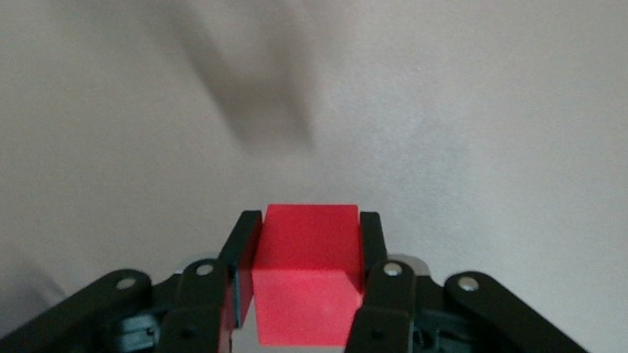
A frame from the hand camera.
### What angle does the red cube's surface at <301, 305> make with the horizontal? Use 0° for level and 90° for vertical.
5 degrees

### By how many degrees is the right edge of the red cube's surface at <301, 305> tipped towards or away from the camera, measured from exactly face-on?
towards by 7 degrees

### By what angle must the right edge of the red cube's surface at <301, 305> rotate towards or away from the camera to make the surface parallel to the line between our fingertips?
turn it away from the camera by 1 degree

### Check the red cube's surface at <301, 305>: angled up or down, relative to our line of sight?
down

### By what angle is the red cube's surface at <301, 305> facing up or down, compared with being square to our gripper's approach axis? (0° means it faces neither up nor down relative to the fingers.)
down by 12 degrees

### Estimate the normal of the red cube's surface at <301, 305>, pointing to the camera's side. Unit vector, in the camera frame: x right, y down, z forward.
(-0.07, 0.46, -0.88)

